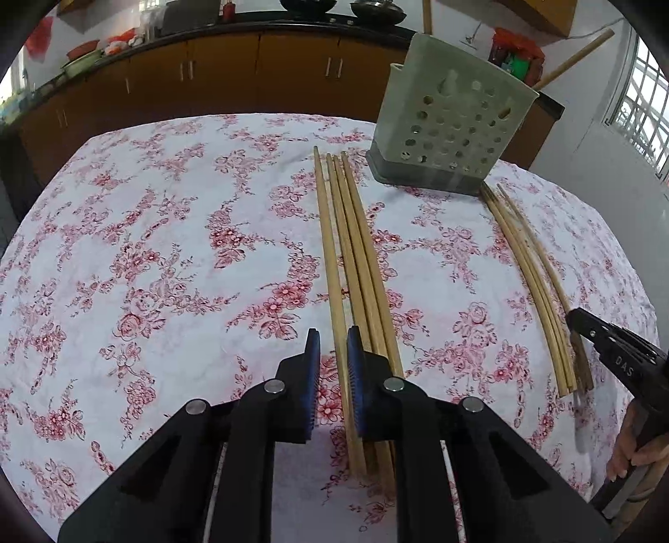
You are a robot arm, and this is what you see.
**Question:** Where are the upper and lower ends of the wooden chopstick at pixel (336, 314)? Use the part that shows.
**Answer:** (316, 146) and (357, 479)

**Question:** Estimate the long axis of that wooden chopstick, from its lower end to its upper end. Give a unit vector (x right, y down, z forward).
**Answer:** x=-0.11, y=-0.82, z=0.56

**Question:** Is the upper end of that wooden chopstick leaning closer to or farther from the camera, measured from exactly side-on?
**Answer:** Farther

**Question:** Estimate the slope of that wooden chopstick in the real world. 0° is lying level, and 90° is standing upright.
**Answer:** 0°

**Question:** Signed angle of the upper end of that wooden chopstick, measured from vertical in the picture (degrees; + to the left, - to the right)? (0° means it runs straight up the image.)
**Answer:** 7

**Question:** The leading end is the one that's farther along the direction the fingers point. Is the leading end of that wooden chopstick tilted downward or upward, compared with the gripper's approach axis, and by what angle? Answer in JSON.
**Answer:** {"direction": "up", "degrees": 40}

